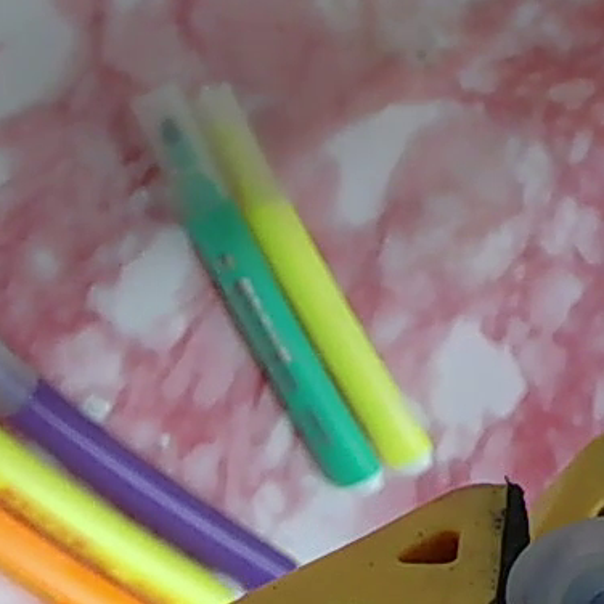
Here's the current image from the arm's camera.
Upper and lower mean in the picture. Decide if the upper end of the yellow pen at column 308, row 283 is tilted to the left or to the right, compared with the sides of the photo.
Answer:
Left.
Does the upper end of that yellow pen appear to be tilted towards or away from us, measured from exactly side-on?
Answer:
Towards.
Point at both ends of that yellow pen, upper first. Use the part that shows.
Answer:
column 206, row 89 and column 420, row 471
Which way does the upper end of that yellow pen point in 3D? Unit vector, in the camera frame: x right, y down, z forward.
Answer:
(-0.47, -0.85, -0.23)
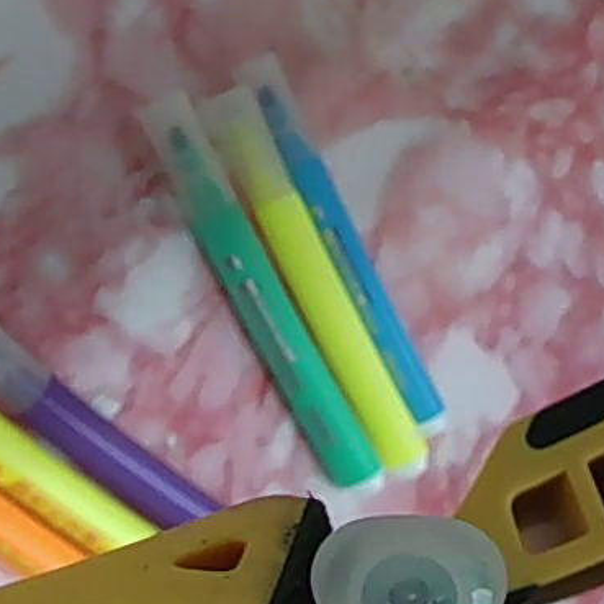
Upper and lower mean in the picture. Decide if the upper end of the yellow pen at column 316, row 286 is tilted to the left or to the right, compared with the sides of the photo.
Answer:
Left.
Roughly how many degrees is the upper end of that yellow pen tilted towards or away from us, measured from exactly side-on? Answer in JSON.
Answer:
{"direction": "towards", "degrees": 8}
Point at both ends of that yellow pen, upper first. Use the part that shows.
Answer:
column 222, row 95 and column 416, row 472
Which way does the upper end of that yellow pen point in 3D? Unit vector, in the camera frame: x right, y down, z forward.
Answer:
(-0.45, -0.88, -0.14)
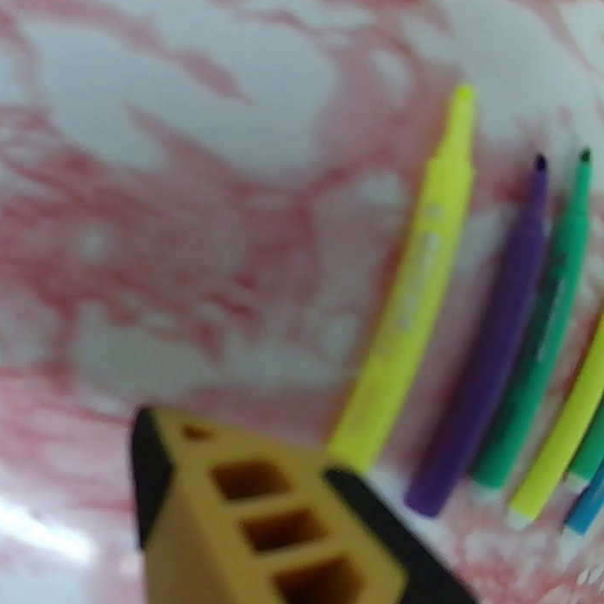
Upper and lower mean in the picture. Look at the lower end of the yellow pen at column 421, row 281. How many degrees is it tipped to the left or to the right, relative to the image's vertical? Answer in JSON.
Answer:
{"direction": "left", "degrees": 18}
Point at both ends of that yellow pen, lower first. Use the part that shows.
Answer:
column 343, row 465 and column 466, row 85
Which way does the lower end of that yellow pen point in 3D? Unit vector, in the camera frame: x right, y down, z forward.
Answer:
(-0.35, 0.93, -0.02)
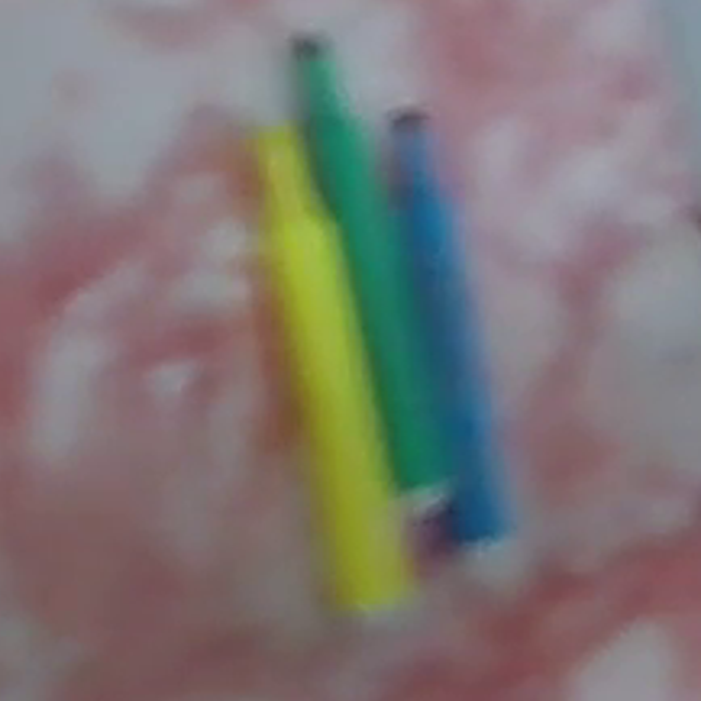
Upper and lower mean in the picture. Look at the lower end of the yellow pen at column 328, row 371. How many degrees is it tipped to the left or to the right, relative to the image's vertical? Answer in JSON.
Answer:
{"direction": "right", "degrees": 11}
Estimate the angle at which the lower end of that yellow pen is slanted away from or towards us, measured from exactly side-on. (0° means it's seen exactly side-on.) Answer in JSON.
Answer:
{"direction": "towards", "degrees": 2}
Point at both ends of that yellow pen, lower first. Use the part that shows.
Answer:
column 373, row 615 and column 277, row 125
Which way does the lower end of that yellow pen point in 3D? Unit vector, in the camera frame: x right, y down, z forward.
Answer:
(0.21, 0.98, -0.04)
